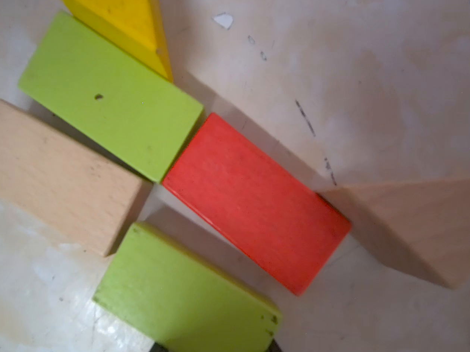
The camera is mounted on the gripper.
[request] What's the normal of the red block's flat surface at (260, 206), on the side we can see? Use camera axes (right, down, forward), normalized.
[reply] x=0.07, y=-0.12, z=-0.99
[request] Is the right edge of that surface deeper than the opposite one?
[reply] Yes.
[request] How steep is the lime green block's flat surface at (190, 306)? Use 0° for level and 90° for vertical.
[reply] 1°.
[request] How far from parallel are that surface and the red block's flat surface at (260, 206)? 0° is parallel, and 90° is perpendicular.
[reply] 1°.
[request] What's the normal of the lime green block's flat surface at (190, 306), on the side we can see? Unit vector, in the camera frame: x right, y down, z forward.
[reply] x=0.08, y=-0.11, z=-0.99
